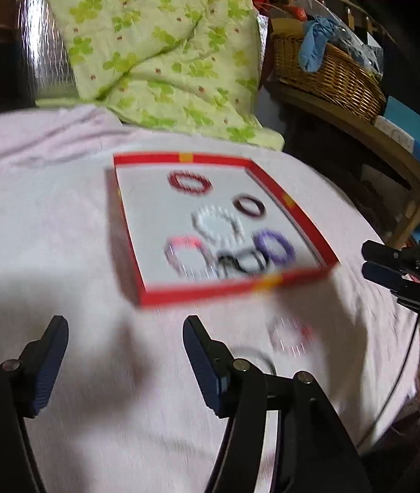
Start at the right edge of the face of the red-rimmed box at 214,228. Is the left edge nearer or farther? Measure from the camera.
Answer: nearer
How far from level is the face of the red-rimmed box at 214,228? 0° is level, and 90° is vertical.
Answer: 0 deg
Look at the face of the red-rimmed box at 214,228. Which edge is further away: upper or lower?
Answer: the upper edge
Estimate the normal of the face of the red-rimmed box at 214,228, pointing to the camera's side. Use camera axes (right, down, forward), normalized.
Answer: [0.27, -0.69, -0.67]
